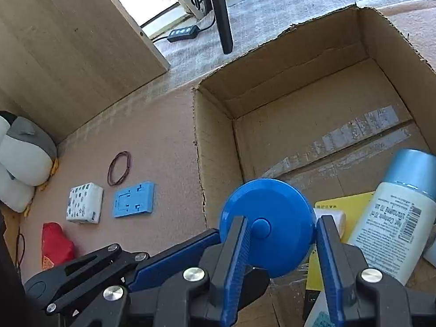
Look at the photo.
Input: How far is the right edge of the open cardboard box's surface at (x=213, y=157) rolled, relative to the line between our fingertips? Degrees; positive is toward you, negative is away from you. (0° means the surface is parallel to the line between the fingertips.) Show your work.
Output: Normal (right, down, forward): (0.78, -0.39, -0.49)
Line between the fingertips: (0.97, 0.01, -0.23)
Result: -60
